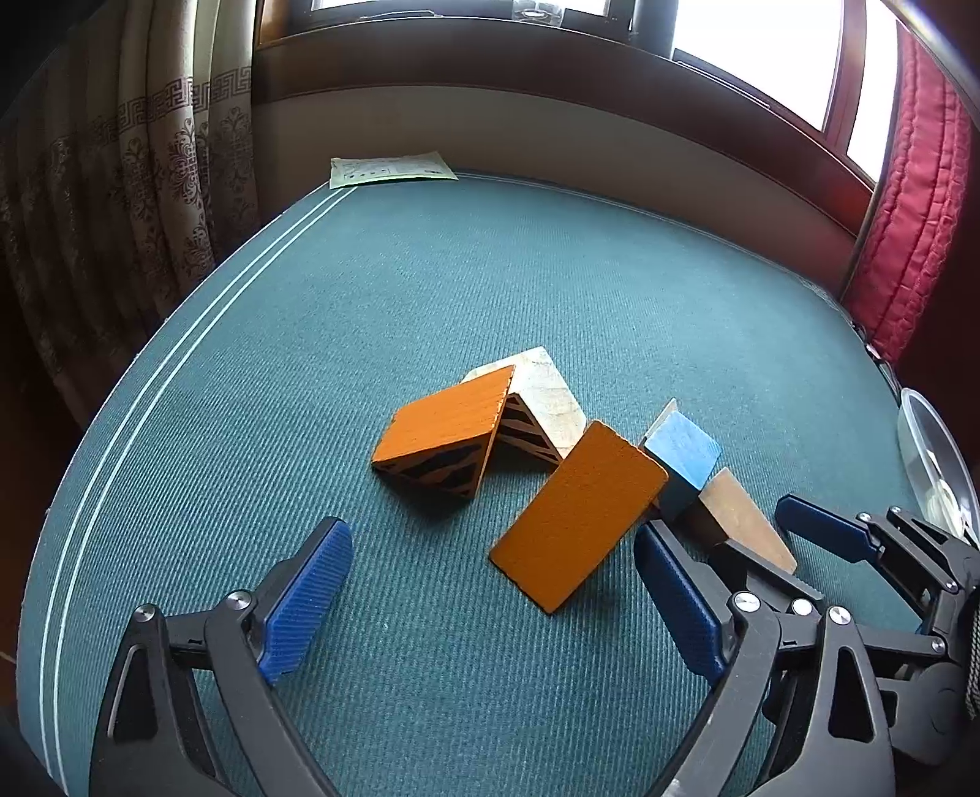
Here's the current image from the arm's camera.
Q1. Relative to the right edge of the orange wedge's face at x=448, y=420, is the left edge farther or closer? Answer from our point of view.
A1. Farther.

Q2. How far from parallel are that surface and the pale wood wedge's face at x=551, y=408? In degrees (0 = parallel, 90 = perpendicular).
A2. 88°.

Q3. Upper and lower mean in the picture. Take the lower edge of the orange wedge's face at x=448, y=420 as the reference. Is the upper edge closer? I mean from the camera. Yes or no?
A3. No.

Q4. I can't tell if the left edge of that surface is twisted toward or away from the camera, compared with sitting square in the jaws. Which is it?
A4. Away from the camera.

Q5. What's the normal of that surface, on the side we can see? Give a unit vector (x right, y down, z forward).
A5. x=-0.57, y=-0.67, z=-0.48

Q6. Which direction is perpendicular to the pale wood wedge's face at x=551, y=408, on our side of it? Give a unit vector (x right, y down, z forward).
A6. x=0.73, y=-0.22, z=-0.64

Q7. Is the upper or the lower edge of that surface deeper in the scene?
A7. The upper edge.

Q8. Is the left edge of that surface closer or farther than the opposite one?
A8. Closer.

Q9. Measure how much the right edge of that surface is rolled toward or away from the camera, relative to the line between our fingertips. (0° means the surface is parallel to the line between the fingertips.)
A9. 46° away from the camera.

